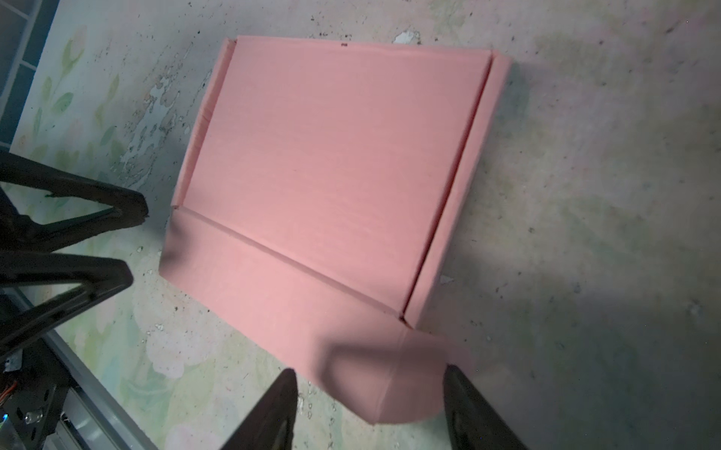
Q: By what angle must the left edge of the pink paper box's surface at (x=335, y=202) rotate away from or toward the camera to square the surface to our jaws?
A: Turn it toward the camera by 22 degrees
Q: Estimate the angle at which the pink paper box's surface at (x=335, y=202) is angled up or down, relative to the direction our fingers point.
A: Up by 34 degrees
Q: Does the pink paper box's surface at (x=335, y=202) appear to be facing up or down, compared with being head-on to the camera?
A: Up
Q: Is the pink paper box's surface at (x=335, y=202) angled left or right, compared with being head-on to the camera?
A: Left
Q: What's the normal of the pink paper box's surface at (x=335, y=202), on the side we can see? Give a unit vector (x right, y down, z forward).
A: (-0.38, -0.16, -0.91)
